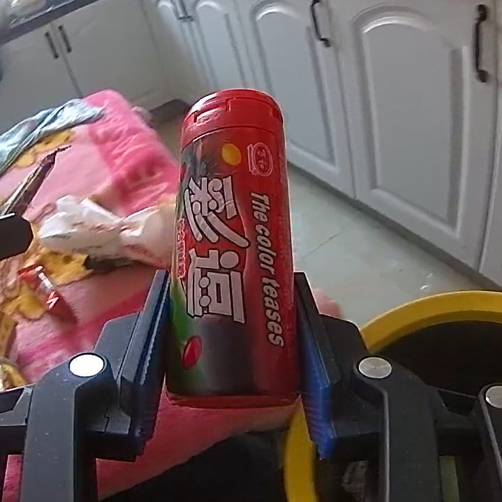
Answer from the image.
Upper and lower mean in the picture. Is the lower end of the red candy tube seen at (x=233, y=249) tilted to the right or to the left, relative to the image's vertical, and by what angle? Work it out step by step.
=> Ends: lower (x=232, y=409); upper (x=233, y=88)
Result: 0 deg
